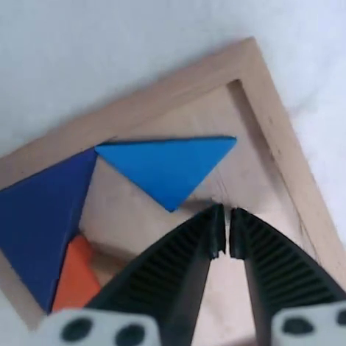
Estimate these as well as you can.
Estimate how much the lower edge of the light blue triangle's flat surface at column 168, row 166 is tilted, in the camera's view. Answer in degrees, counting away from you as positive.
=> 15
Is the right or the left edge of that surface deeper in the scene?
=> Left
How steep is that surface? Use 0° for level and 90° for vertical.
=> 3 degrees
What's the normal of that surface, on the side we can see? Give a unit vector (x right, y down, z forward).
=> [-0.14, 0.27, -0.95]
